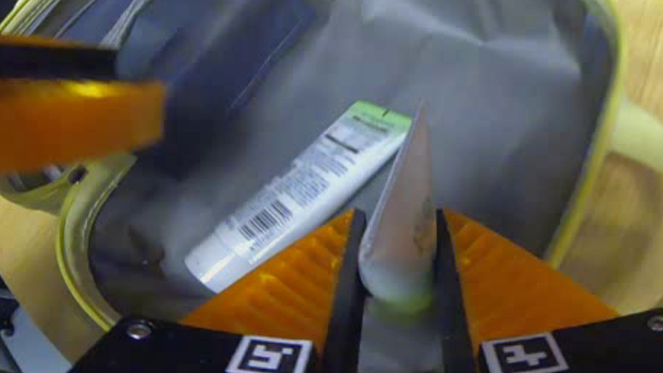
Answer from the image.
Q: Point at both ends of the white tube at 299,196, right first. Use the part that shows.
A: 398,110 and 198,278
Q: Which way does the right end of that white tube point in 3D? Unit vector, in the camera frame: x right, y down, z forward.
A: [0.71, -0.71, -0.03]
